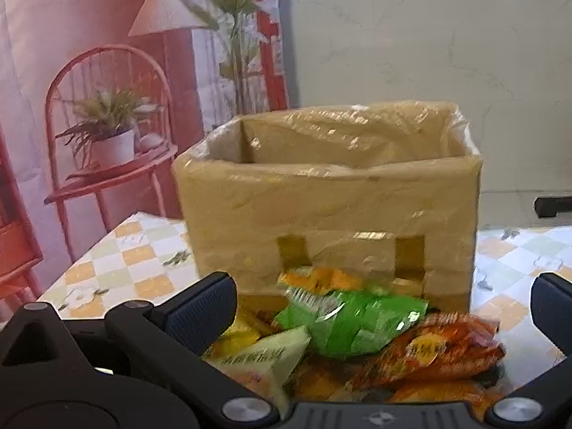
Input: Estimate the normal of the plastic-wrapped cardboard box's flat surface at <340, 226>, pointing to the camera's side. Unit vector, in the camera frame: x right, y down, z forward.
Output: x=-0.25, y=0.47, z=-0.85
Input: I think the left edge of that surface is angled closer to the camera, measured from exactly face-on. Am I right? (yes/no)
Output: no
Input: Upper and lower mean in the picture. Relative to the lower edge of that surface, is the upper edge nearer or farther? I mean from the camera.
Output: nearer
